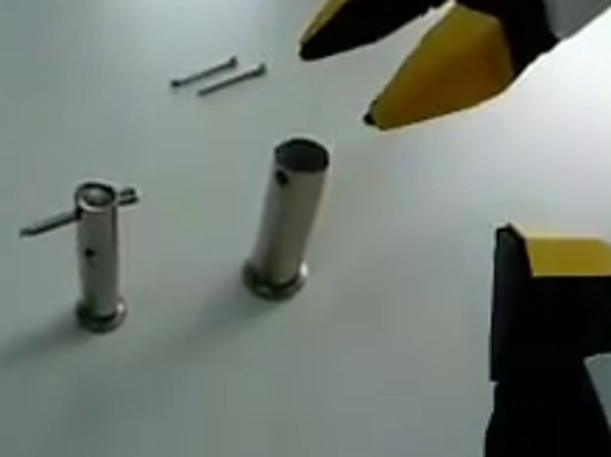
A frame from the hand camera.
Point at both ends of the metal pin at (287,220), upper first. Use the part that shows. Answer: (305,139) and (268,299)
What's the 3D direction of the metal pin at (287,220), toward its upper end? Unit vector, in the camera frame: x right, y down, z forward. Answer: (0.17, -0.73, -0.66)
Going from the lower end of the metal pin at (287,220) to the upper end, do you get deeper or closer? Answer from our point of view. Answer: Closer.
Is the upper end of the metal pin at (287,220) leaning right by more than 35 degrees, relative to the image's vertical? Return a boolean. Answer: False
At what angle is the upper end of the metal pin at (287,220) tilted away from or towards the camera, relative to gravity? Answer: 2 degrees away.
